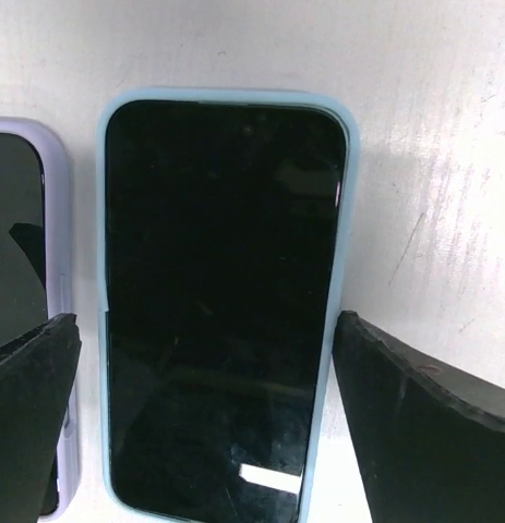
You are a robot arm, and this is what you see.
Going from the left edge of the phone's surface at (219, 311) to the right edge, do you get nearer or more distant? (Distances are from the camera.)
Nearer

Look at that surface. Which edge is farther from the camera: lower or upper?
Lower

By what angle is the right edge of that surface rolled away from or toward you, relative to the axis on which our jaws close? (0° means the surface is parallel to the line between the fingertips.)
9 degrees toward

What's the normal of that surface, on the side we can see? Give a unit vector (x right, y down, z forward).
(-0.08, 0.27, -0.96)

